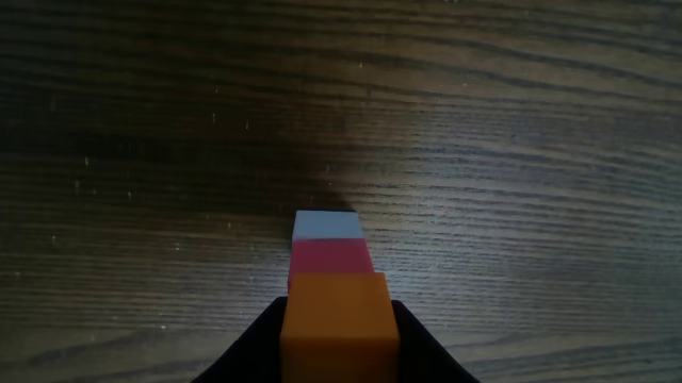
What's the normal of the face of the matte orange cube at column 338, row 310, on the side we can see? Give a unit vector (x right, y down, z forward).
[0.04, -0.92, -0.40]
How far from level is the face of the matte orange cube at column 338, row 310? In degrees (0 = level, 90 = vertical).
82°
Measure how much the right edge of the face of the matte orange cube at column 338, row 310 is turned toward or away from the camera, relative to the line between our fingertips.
0°
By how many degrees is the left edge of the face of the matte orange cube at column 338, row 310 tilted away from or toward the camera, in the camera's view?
toward by 3°
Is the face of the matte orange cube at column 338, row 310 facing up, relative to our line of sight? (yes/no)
yes
